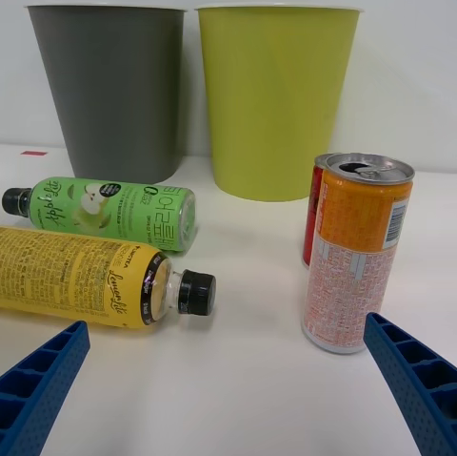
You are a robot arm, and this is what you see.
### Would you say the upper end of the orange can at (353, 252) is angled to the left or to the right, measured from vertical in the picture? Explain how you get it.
Ends: upper (374, 154); lower (332, 351)
Result: Right

